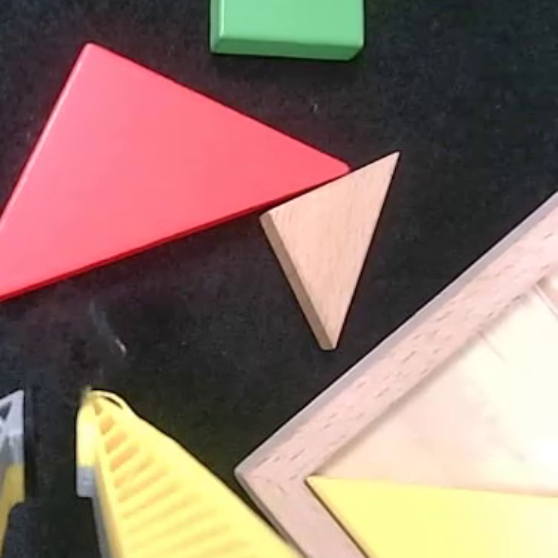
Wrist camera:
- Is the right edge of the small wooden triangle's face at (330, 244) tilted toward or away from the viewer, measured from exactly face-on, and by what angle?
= Away from the viewer by 23 degrees.
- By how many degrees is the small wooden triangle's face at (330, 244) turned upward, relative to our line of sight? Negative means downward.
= 8
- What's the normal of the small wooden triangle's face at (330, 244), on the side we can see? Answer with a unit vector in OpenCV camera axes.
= (0.33, -0.09, -0.94)
